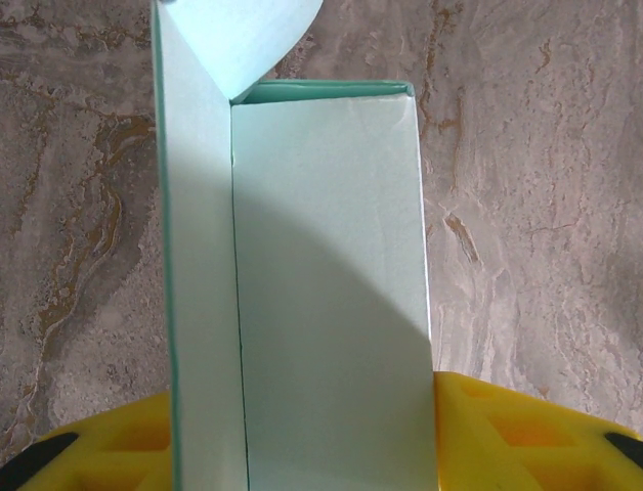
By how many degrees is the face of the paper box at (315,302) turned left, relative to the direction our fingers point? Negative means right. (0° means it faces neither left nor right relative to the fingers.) 1
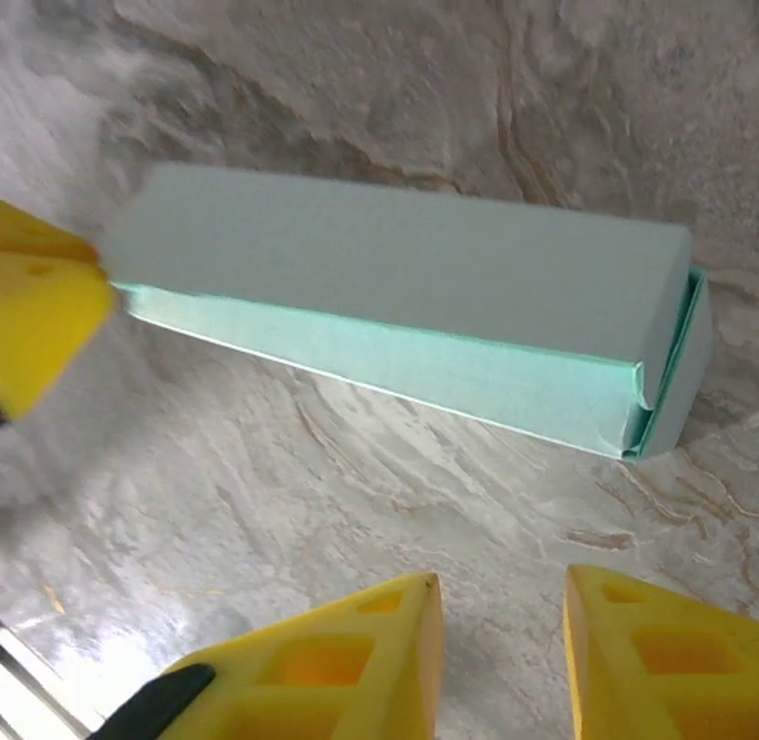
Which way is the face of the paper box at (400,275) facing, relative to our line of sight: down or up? up
